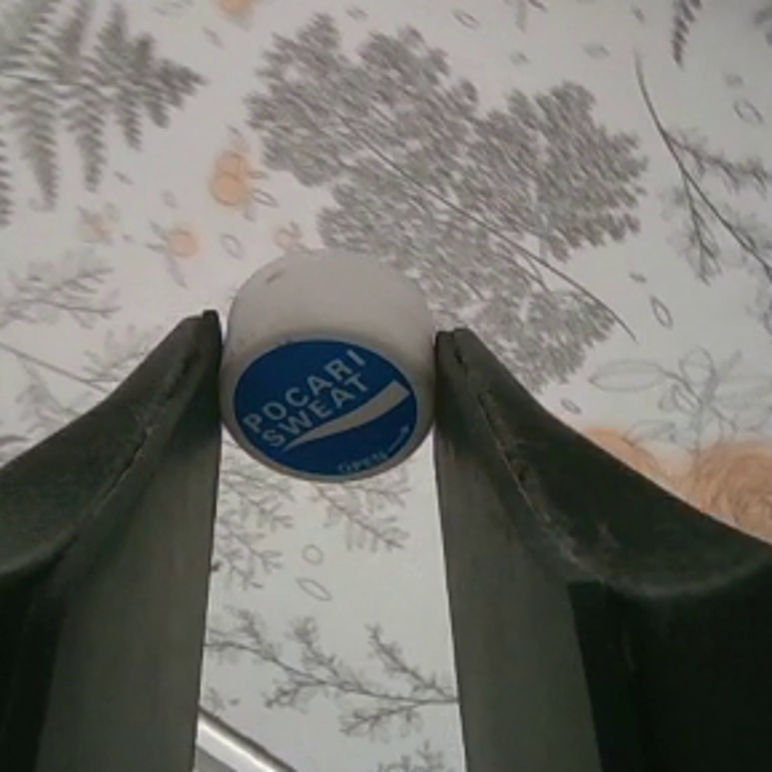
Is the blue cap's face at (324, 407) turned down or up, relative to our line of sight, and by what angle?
down by 44°
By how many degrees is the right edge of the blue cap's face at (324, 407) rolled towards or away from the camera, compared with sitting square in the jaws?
towards by 3°
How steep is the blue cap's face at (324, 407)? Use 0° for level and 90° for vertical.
33°
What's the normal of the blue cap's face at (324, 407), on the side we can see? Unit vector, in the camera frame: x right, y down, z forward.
(-0.03, 0.68, -0.73)
